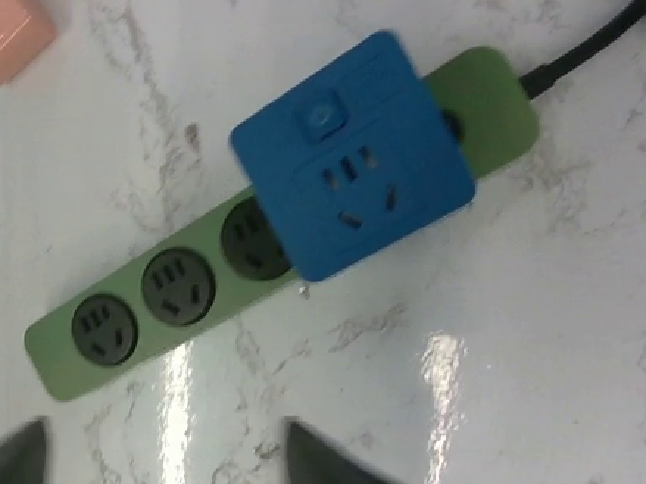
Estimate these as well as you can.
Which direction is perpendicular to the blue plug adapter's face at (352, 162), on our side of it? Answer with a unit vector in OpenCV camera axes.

x=-0.13, y=0.01, z=-0.99

